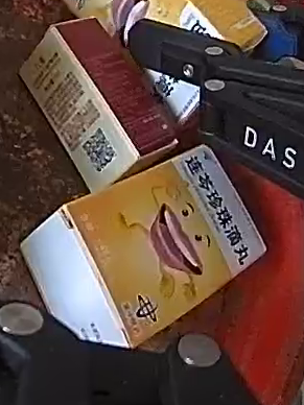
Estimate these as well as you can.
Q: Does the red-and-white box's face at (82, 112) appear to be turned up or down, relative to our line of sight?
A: down
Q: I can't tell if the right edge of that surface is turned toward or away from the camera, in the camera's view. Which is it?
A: toward the camera
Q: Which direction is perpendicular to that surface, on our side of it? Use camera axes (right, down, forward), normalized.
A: x=-0.56, y=0.29, z=-0.78
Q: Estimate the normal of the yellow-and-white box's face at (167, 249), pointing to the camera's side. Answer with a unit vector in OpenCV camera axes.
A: x=0.60, y=-0.46, z=-0.66
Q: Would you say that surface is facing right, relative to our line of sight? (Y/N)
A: Y
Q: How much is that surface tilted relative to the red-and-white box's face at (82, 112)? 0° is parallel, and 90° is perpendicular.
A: 88°
